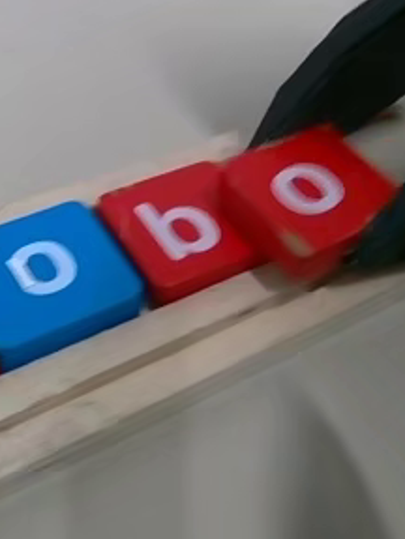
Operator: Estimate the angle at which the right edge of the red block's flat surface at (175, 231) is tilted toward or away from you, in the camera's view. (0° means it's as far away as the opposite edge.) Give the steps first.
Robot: Normal (right, down, forward): (0.09, -0.63, -0.77)
Result: 5 degrees away.
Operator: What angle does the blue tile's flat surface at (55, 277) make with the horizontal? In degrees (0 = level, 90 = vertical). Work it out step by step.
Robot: Normal (right, down, forward): (0.09, -0.68, -0.73)
Up: (0.07, -0.67, -0.74)
Result: 1 degree.
